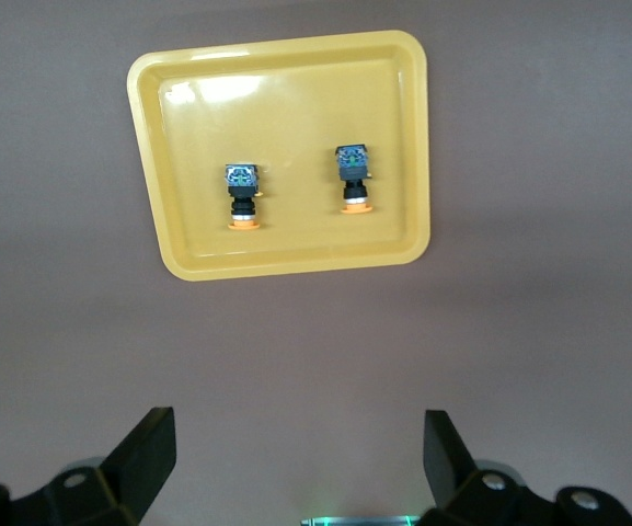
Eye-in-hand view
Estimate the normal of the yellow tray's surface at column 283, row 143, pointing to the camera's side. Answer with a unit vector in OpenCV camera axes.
x=-0.03, y=0.29, z=-0.96
